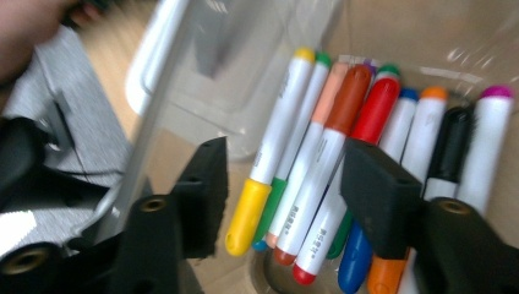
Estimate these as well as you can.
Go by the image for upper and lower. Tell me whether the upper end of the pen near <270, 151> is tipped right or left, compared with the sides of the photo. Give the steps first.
Ends: upper <308, 48>; lower <231, 254>
Result: right
